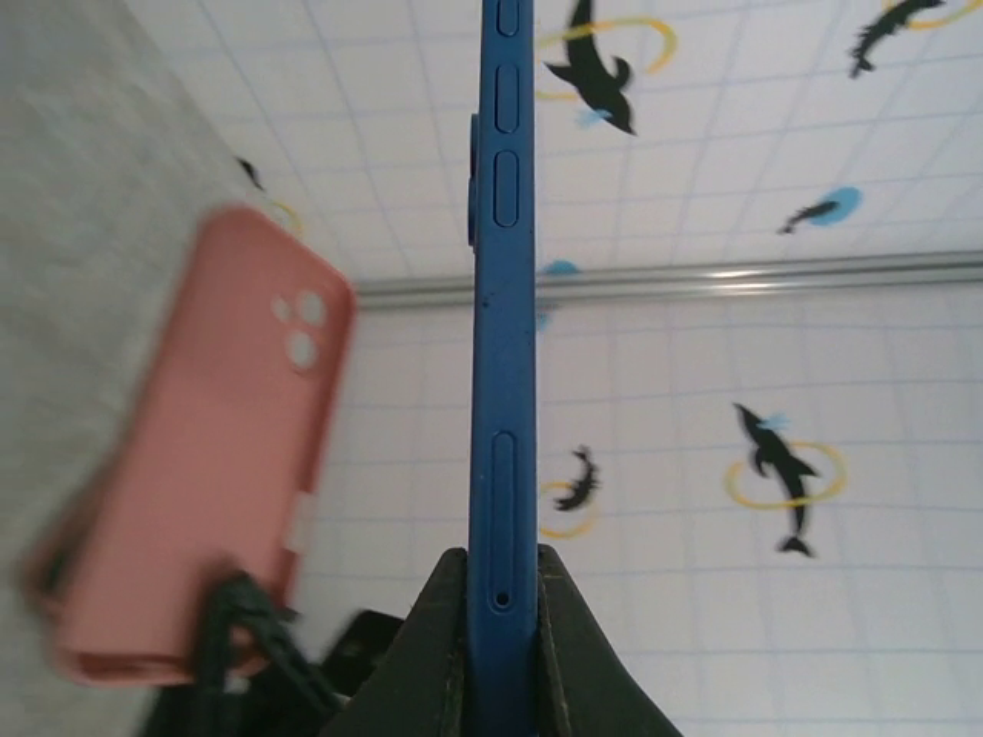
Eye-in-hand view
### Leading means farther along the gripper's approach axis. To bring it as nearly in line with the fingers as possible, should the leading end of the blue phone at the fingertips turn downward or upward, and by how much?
Turn it 48 degrees downward.

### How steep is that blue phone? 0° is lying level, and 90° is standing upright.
1 degree.

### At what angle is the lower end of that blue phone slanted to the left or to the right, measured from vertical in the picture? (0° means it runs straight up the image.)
0 degrees.

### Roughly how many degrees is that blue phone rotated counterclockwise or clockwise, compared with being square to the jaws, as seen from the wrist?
1 degree clockwise.

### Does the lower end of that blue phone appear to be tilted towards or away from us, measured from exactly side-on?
Towards us.

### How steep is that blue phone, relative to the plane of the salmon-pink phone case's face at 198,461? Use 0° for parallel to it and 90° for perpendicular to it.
7 degrees.

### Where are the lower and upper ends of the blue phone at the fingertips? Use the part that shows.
501,736 and 505,0

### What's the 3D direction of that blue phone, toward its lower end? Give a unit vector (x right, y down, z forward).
(-0.01, 0.97, -0.25)

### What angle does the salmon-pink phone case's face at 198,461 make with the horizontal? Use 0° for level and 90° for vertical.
24 degrees.

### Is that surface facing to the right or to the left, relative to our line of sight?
To the right.

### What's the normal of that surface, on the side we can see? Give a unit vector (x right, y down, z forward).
(0.86, 0.01, -0.50)

